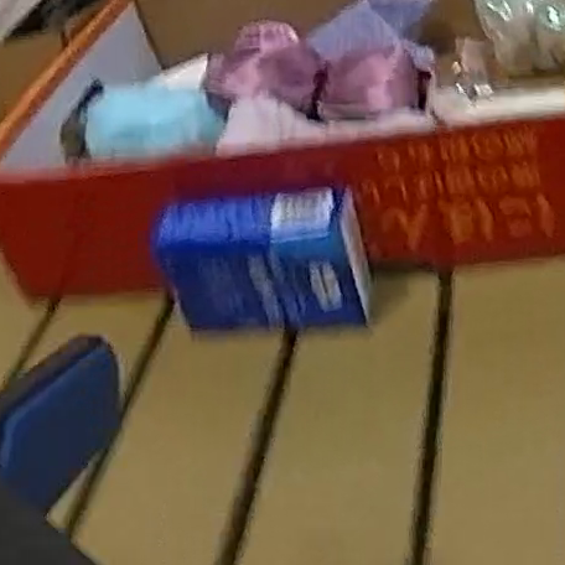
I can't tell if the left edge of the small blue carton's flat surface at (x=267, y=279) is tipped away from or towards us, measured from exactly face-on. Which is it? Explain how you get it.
Normal (right, down, forward): [-0.12, 0.70, -0.71]
Result: Away.
